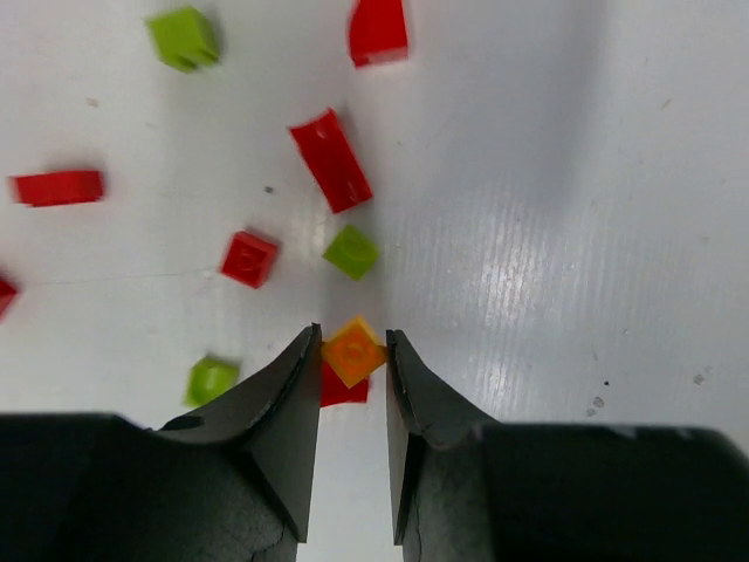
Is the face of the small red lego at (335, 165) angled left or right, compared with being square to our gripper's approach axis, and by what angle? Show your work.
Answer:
Normal (right, down, forward): (-0.07, 0.55, -0.83)
Fingers: (0.01, -0.77, 0.64)
Result: left by 3 degrees
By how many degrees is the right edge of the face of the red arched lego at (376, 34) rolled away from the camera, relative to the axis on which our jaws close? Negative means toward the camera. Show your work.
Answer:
Normal (right, down, forward): (-0.09, 0.22, -0.97)
Line between the fingertips: (1.00, 0.01, 0.00)
Result: -5
